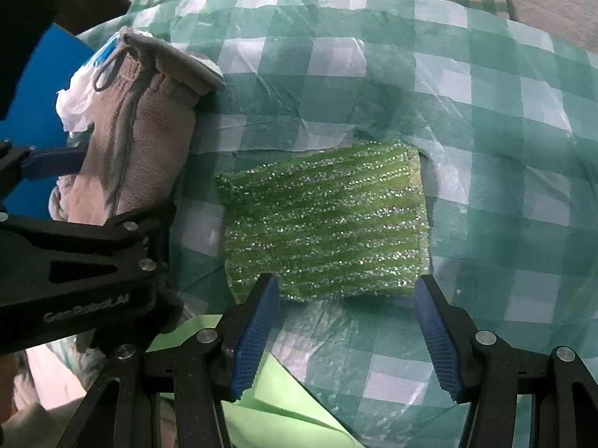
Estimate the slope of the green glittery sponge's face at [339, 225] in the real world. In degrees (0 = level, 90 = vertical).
4°

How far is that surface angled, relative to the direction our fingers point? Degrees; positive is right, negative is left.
-3

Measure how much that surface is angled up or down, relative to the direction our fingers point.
Up by 18°

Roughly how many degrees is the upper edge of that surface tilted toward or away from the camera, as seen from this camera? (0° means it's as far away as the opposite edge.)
0°

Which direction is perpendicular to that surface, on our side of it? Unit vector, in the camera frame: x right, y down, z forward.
[-0.21, 0.00, -0.98]

